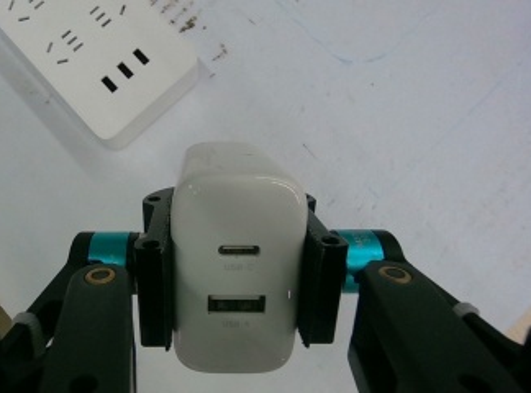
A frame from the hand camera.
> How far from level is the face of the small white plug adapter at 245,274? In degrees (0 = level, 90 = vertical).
21 degrees
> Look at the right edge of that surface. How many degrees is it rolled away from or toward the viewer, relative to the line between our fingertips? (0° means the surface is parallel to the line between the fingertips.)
0 degrees
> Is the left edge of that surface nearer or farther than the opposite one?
Nearer
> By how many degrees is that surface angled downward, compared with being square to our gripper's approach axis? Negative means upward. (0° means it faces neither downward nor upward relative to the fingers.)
-3
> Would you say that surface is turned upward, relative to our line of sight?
No
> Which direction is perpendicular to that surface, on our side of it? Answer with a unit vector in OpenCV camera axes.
x=0.20, y=0.27, z=-0.94
